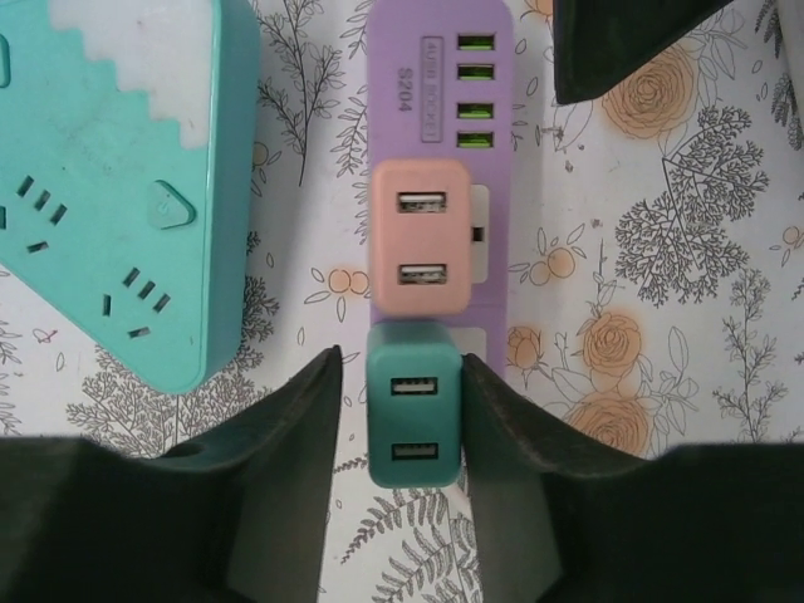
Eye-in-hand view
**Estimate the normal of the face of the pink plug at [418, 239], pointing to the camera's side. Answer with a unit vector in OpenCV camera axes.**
[0.12, 0.14, -0.98]

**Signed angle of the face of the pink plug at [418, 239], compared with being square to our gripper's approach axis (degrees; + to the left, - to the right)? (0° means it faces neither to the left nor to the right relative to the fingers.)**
-10

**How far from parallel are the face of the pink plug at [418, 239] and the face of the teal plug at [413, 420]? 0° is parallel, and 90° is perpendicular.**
2°

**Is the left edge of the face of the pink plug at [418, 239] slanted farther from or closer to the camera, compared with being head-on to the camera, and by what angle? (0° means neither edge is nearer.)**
9° closer

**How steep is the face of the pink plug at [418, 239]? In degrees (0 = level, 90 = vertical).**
3°

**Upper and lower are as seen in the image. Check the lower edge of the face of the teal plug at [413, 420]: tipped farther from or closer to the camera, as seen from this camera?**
farther

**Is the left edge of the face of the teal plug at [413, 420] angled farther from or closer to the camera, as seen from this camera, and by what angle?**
7° closer

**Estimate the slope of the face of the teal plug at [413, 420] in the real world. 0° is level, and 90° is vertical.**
2°

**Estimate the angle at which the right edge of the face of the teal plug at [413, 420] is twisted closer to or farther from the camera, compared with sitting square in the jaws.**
6° farther

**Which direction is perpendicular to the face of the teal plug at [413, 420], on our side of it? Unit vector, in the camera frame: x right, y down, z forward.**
[0.09, 0.13, -0.99]

